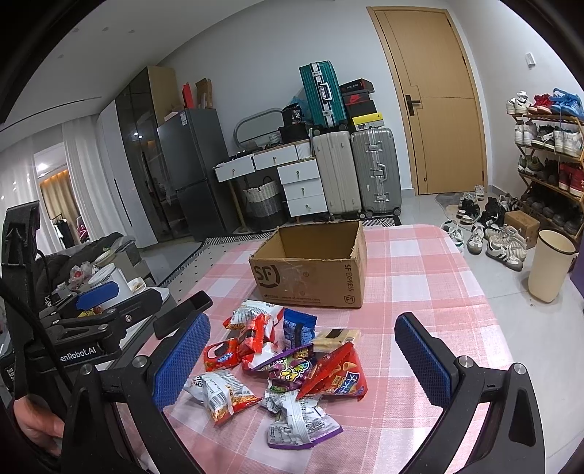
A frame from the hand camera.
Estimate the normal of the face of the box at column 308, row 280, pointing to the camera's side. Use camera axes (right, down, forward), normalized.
x=-0.37, y=0.44, z=-0.82
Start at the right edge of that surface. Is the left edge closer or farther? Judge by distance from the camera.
Farther.
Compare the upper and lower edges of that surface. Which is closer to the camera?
Upper.
